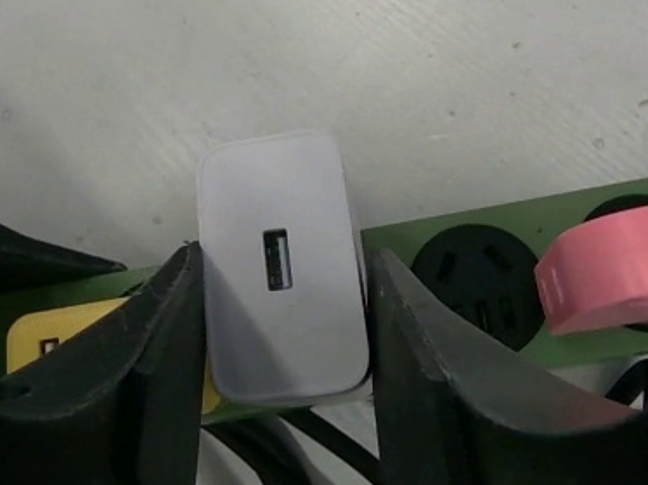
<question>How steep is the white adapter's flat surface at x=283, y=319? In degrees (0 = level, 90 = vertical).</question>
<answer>18°</answer>
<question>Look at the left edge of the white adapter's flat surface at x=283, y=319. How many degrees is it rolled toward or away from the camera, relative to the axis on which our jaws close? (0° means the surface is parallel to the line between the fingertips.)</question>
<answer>Away by 4°</answer>
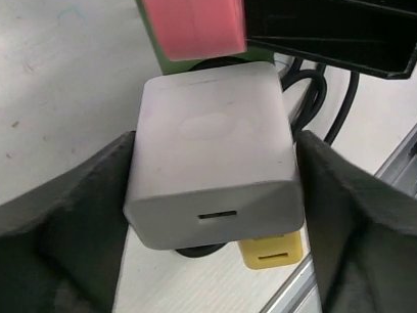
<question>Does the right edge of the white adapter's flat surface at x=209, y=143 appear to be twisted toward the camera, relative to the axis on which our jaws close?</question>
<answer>Yes</answer>
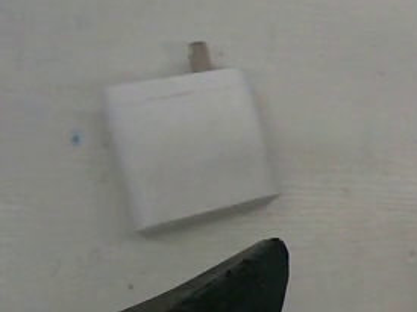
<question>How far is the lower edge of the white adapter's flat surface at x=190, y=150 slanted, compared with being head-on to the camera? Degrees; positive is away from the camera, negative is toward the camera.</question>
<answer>-12</answer>
